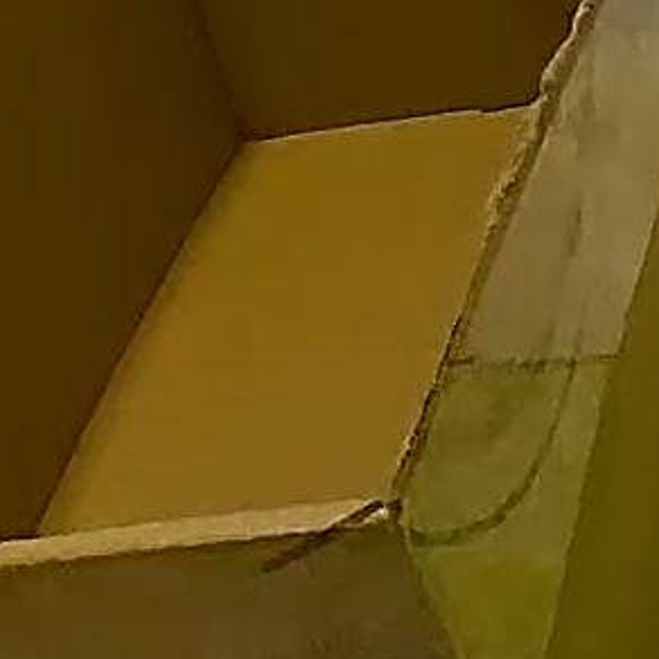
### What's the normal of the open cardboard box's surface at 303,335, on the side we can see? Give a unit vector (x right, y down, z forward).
[-0.34, -0.76, -0.55]

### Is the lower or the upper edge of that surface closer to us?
the lower edge

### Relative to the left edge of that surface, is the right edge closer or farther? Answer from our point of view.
closer

